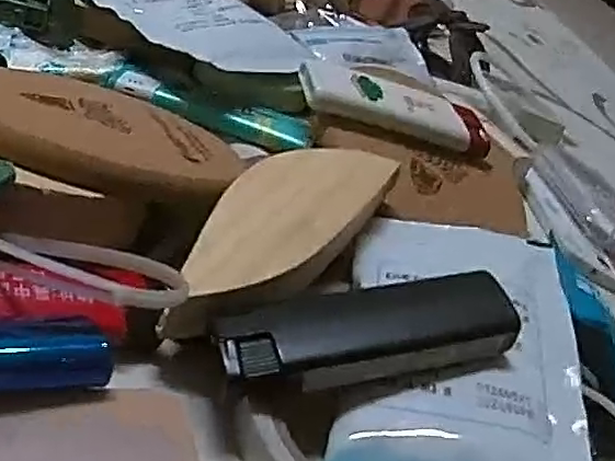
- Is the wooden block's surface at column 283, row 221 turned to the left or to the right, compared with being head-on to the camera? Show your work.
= Normal (right, down, forward): [0.32, -0.71, -0.62]
Result: to the right
